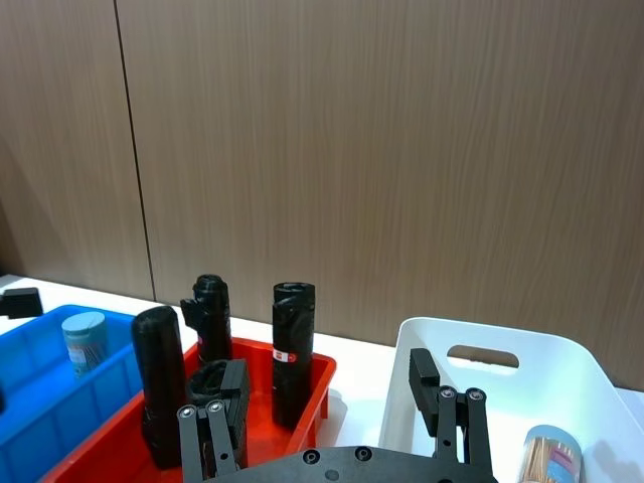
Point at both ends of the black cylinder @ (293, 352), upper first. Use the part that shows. (295, 283) and (291, 428)
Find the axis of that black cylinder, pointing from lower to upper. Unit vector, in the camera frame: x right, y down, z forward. [0.04, -0.98, -0.18]
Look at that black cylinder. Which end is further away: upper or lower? lower
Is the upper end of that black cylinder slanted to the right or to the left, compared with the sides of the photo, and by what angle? right by 2°
